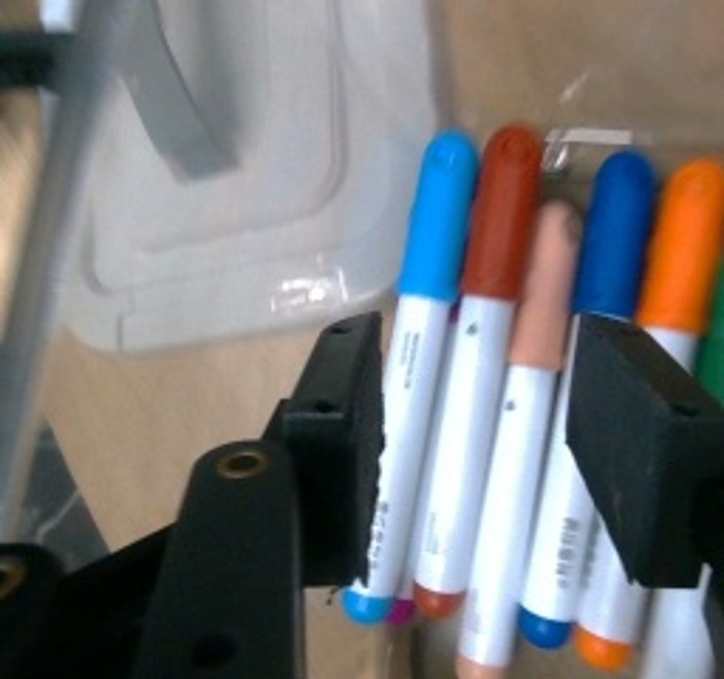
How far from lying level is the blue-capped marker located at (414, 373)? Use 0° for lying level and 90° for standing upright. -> 5 degrees.
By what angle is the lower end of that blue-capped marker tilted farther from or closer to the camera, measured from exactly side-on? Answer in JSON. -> {"direction": "farther", "degrees": 4}
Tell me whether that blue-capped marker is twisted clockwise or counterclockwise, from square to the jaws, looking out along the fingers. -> CW.
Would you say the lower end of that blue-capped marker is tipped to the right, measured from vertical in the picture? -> No.
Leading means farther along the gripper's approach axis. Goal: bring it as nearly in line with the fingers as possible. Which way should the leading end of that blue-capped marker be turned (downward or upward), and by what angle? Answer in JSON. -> {"turn": "down", "degrees": 73}
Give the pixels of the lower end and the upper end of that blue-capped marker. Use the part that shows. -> (377, 624) and (449, 132)
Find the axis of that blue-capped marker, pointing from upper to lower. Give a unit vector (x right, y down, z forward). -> [-0.14, 0.99, 0.02]
